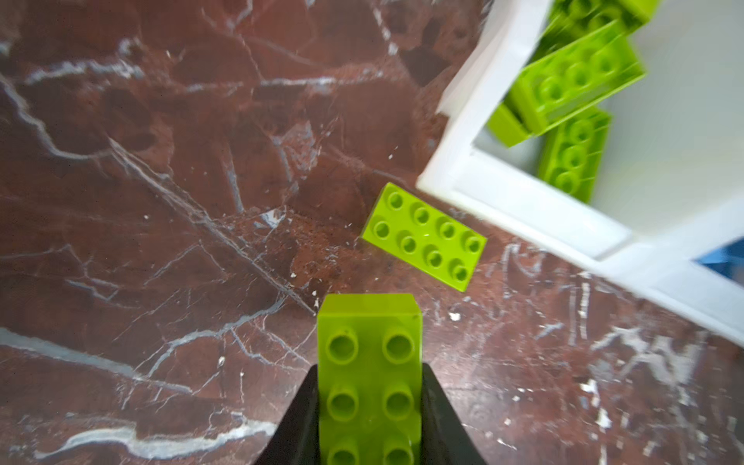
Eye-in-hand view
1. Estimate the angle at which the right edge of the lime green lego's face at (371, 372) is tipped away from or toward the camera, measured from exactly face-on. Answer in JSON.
{"direction": "away", "degrees": 4}
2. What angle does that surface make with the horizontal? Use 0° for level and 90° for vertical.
5 degrees
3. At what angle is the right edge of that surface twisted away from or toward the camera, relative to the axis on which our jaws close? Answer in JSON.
{"direction": "away", "degrees": 2}
